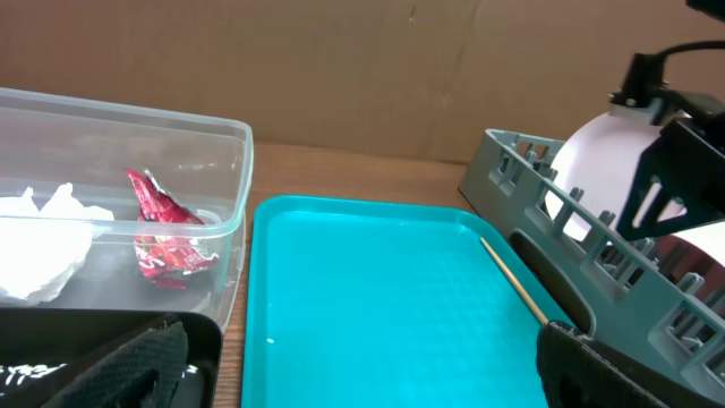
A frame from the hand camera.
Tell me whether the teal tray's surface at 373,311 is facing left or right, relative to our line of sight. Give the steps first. Normal (right, down, forward): [0.22, -0.84, -0.50]
Result: right
